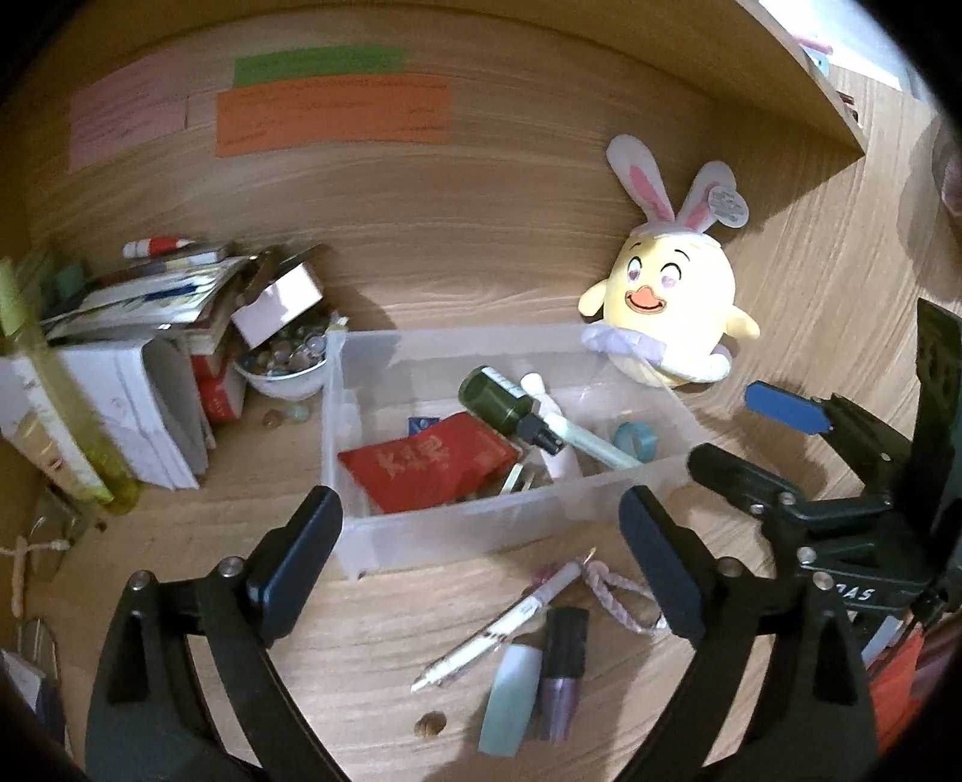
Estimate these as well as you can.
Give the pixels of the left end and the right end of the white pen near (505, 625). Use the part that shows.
(410, 690) and (592, 549)
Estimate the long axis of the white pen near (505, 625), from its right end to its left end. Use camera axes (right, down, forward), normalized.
x=-0.77, y=0.42, z=-0.48
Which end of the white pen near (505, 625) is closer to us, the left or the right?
left
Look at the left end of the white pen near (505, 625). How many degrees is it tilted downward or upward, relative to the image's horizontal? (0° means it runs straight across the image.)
38 degrees down
